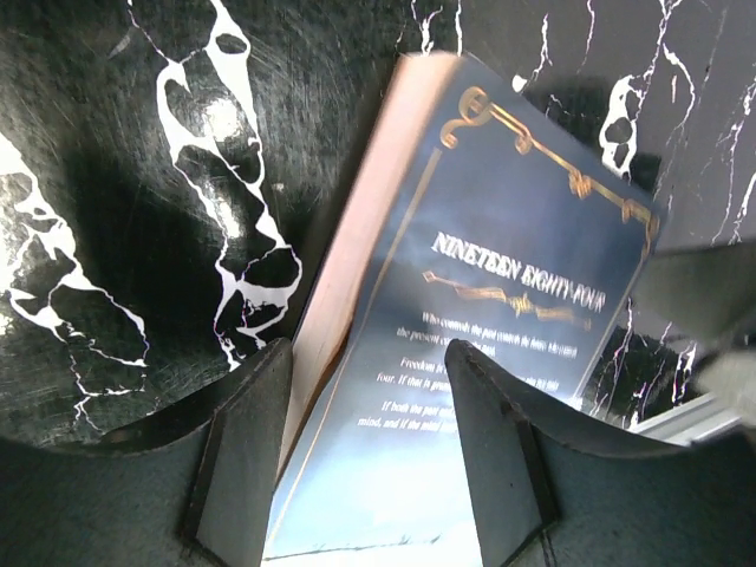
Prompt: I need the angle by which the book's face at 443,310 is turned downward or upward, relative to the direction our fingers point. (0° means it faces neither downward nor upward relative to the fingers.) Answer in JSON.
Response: {"direction": "up", "degrees": 25}

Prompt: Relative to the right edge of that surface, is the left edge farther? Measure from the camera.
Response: No

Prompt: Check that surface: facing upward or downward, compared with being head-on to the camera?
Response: Down

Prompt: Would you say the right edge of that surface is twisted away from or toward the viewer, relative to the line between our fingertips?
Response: Away

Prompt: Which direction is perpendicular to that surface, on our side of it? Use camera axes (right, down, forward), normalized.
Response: [0.49, 0.36, -0.79]

